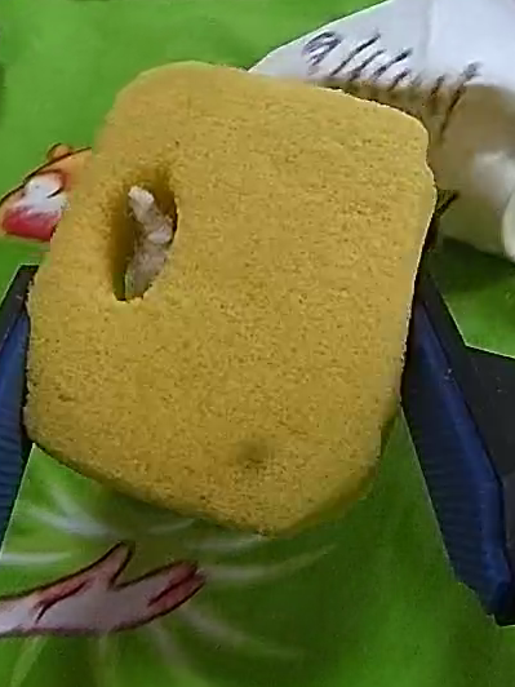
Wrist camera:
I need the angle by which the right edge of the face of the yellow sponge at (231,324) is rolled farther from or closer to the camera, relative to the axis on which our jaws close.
6 deg closer to the camera

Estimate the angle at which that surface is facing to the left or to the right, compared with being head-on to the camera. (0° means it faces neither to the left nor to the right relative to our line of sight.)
6 deg to the left

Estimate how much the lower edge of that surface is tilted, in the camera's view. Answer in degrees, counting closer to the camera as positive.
18

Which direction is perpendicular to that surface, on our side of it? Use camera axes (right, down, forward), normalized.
[-0.06, -0.29, -0.96]

